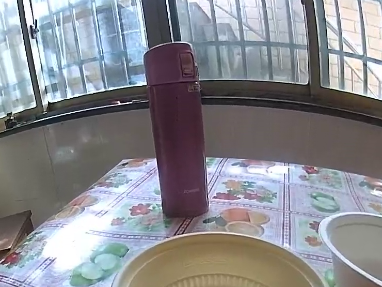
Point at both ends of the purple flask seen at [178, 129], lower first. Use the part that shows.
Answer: [183, 218] and [171, 42]
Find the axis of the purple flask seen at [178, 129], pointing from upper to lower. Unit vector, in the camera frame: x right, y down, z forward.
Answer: [0.03, 0.98, 0.21]
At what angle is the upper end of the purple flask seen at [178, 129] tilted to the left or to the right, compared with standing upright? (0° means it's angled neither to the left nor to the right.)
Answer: 2° right
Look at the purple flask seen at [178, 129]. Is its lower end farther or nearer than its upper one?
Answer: farther
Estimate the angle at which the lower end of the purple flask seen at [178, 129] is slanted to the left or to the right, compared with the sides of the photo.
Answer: 4° right
